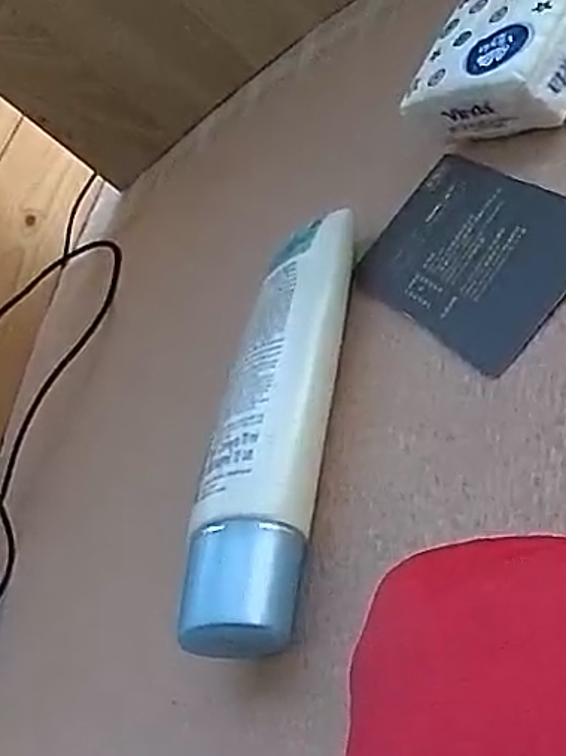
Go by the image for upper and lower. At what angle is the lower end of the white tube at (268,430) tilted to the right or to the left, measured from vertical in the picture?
13 degrees left.

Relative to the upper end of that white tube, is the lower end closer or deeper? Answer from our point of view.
Closer.

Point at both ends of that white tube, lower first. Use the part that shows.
(226,659) and (329,205)

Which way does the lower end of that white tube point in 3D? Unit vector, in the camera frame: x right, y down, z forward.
(-0.19, 0.84, -0.51)

